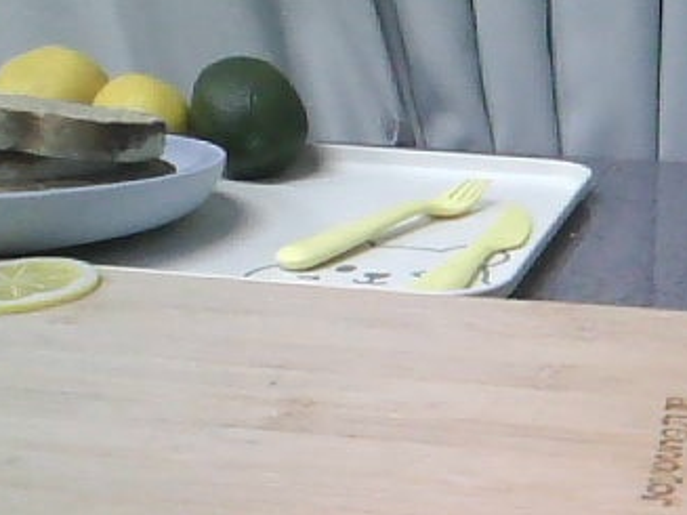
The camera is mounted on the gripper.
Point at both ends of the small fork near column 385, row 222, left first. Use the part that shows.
column 277, row 260 and column 490, row 186
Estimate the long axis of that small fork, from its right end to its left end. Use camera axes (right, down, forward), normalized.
(-0.65, 0.26, -0.72)
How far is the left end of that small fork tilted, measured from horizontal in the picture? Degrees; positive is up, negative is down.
-19
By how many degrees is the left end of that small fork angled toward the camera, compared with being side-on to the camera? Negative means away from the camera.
49
